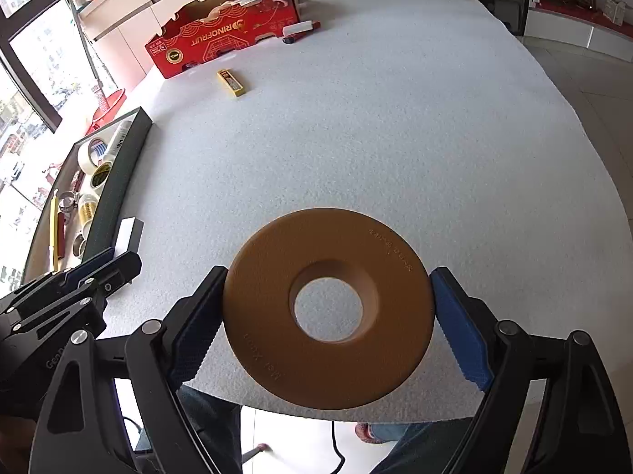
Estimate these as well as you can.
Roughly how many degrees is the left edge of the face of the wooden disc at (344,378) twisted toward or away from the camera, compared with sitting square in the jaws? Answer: 2° toward.
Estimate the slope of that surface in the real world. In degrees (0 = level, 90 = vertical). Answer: 14°.
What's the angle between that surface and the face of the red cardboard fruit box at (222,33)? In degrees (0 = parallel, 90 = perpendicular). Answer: 88°.
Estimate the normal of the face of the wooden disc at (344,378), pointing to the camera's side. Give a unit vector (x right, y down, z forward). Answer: (0.00, -0.38, -0.93)
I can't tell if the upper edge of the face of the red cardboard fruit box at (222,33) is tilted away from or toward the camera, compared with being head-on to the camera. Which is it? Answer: Toward.
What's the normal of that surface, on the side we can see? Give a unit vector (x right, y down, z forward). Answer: (0.10, 0.91, -0.41)
